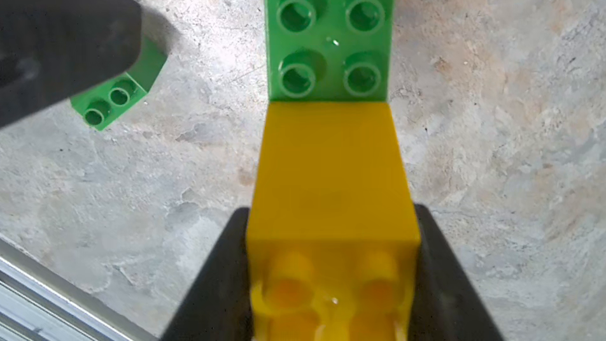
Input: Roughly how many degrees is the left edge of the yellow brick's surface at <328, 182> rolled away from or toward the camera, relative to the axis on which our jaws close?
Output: 1° toward
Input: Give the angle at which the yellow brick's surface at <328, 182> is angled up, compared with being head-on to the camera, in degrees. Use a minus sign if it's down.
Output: 45
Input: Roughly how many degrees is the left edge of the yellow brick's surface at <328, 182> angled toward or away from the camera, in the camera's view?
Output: 2° toward
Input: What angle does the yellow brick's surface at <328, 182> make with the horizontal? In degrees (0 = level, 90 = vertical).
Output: 90°
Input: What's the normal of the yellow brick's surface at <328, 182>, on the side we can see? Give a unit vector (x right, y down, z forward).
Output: (0.00, -0.72, -0.69)
